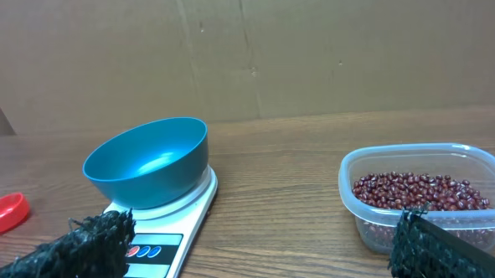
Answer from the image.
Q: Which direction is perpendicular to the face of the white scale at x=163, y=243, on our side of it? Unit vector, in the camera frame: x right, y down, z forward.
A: [-0.20, -0.81, -0.55]
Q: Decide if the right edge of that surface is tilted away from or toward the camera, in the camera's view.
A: Toward the camera.
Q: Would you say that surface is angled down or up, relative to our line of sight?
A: Up.
